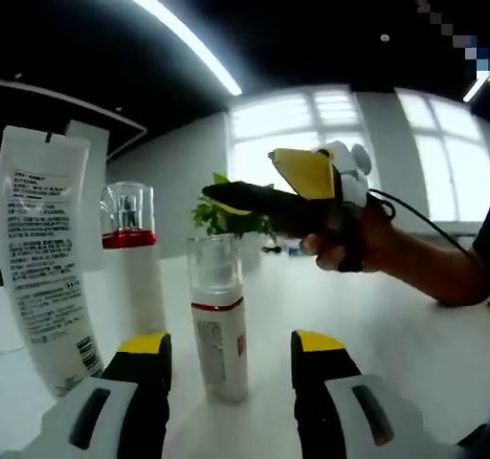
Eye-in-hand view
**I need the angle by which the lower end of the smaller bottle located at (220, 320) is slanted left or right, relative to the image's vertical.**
6 deg right

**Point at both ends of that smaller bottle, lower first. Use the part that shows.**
(229, 403) and (212, 235)

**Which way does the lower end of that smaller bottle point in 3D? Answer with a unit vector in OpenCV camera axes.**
x=0.08, y=1.00, z=-0.04

